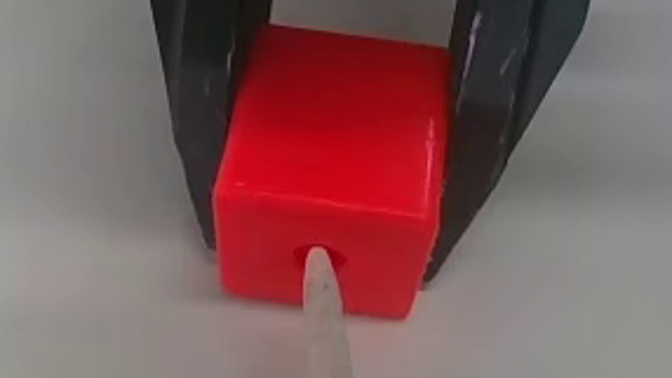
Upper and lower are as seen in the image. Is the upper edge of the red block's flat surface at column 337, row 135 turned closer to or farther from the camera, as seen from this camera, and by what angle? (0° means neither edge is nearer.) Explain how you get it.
Normal (right, down, forward): x=0.06, y=-0.53, z=-0.85
Result: 35 degrees farther from the camera
